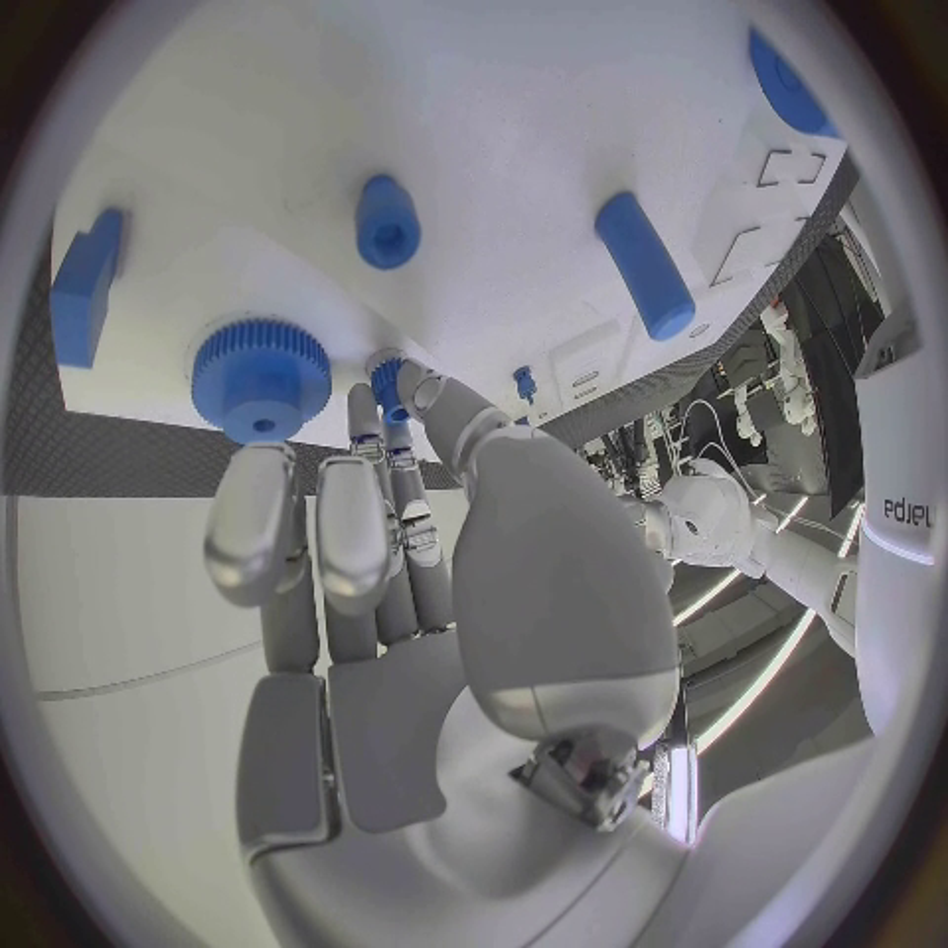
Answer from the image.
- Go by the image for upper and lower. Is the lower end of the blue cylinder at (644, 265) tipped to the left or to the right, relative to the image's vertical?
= Right.
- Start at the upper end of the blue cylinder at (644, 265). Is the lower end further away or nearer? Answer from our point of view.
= Nearer.
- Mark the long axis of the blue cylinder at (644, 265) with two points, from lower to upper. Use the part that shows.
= (674, 335) and (608, 200)
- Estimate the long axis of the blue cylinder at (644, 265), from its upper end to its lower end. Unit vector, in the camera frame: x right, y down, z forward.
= (0.27, 0.96, -0.12)
